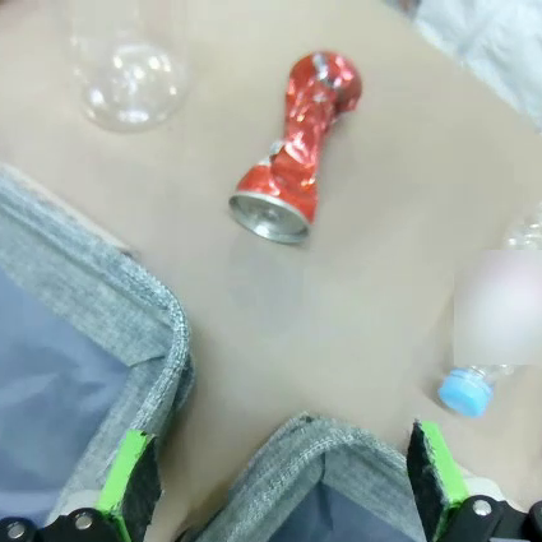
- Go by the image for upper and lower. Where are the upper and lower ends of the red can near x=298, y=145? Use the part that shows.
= x=333, y=53 and x=264, y=237
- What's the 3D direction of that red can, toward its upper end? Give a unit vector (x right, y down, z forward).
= (0.32, -0.91, 0.27)
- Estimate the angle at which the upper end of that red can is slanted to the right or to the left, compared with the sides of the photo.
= 21 degrees to the right
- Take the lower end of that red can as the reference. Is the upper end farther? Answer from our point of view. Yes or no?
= yes
